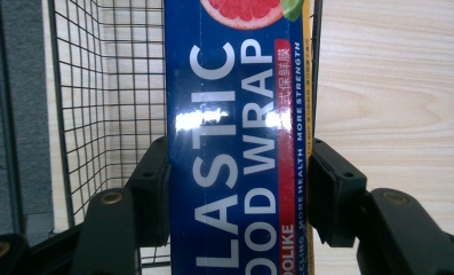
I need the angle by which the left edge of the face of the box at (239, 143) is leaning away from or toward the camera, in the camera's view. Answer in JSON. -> {"direction": "toward", "degrees": 4}
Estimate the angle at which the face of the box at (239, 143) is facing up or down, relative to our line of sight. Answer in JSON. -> {"direction": "down", "degrees": 4}
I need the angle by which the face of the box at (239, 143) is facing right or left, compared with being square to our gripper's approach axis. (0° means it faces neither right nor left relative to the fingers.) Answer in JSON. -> {"direction": "left", "degrees": 3}
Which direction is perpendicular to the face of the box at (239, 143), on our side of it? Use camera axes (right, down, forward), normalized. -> x=0.01, y=0.04, z=-1.00
